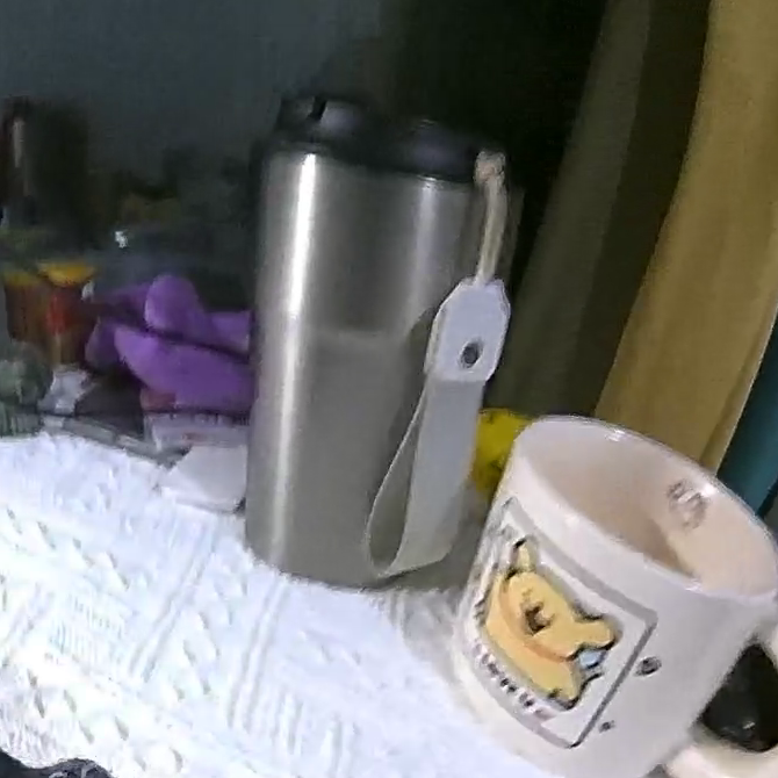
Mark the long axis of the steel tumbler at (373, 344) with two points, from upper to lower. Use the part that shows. (384, 102) and (345, 589)
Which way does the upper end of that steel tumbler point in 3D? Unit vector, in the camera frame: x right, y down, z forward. x=0.12, y=-0.94, z=-0.33
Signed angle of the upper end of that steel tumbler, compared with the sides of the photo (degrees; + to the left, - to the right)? -5
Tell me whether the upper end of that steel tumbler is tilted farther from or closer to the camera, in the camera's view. Closer
